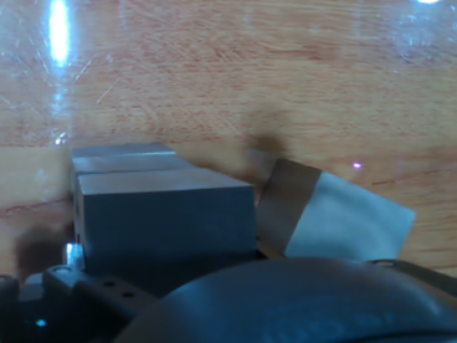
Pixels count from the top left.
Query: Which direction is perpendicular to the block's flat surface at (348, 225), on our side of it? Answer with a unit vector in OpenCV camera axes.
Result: [0.30, 0.14, -0.94]
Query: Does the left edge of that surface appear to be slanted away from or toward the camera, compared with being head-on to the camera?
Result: toward
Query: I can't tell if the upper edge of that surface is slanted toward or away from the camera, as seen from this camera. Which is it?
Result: toward
